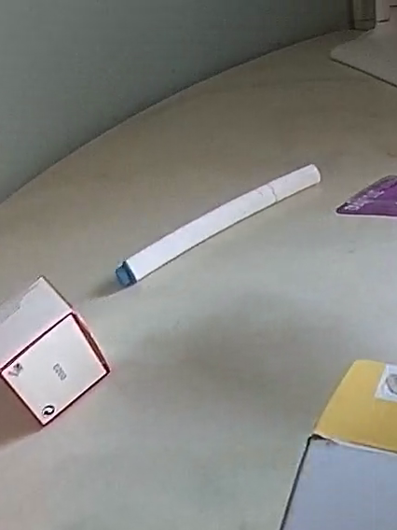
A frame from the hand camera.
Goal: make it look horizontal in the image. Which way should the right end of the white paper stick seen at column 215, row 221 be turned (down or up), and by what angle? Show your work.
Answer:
Ends: right column 318, row 171; left column 117, row 280
Result: turn it 28° down
